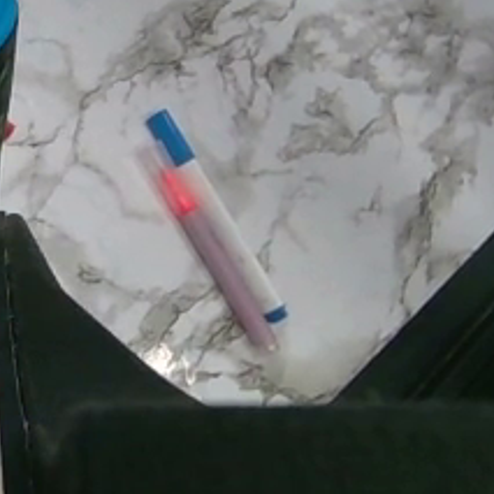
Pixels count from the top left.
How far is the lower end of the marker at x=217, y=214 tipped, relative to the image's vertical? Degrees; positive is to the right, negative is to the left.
31
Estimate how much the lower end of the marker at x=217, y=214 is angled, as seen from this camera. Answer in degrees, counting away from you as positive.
3
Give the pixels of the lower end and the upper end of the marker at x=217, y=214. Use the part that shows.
x=282, y=322 and x=156, y=112
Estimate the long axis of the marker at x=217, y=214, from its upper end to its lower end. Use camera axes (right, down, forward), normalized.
(0.50, 0.86, 0.09)
